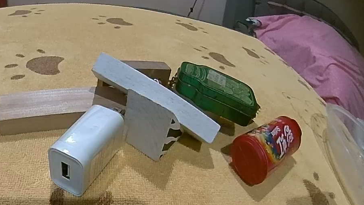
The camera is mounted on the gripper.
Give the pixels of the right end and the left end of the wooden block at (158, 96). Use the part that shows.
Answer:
(216, 135) and (96, 61)
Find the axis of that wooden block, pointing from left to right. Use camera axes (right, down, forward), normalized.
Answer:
(0.83, 0.53, 0.16)
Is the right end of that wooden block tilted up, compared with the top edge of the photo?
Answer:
No.
